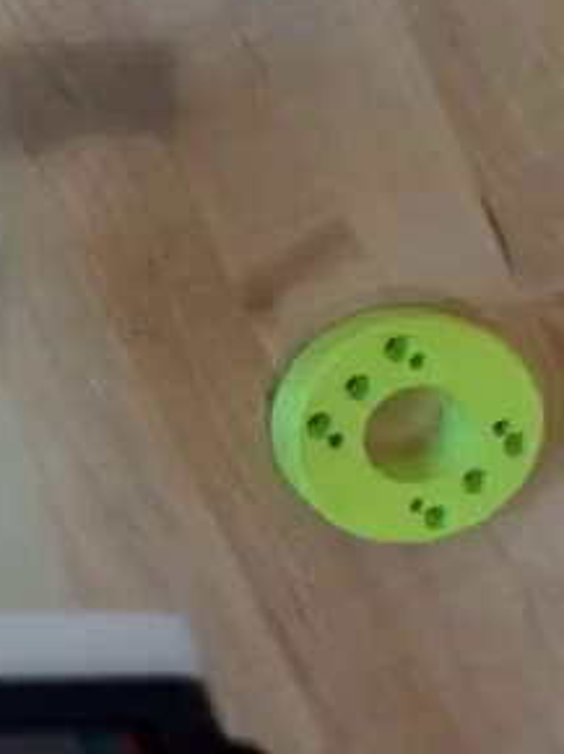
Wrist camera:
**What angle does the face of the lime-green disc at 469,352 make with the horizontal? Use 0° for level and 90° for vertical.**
0 deg

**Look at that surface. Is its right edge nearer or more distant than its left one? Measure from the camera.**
more distant

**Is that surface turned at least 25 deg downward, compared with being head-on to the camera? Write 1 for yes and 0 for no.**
0

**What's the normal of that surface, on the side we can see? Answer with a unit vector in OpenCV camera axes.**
[0.41, 0.25, -0.88]

